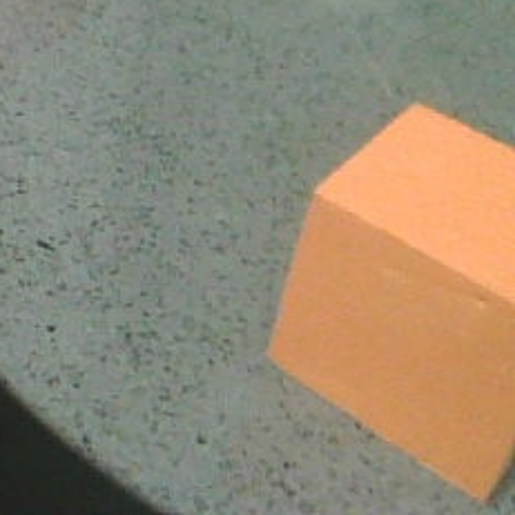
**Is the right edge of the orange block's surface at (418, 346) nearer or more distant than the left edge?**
nearer

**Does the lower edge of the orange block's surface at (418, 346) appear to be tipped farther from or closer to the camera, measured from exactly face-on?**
farther from the camera

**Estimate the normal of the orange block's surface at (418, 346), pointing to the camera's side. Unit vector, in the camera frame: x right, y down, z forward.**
(-0.51, 0.48, -0.71)

